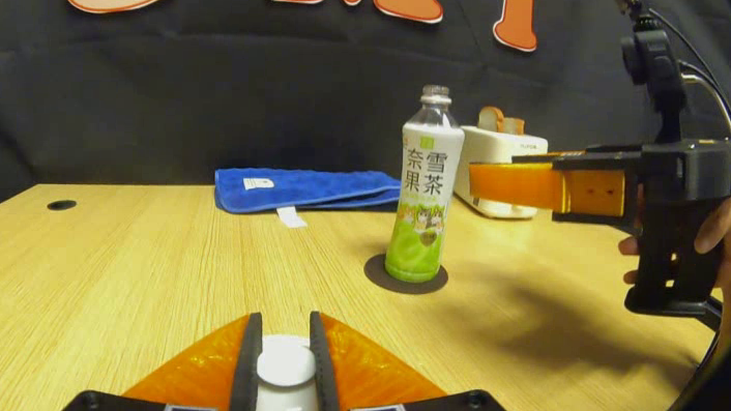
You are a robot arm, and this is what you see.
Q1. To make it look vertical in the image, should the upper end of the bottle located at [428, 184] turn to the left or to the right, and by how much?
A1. Turn it 6 degrees left

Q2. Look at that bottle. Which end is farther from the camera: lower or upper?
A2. Lower

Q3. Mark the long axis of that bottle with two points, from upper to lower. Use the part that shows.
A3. [433, 85] and [412, 282]

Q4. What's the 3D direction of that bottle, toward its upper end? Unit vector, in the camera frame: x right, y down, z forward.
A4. (0.06, -0.95, -0.29)

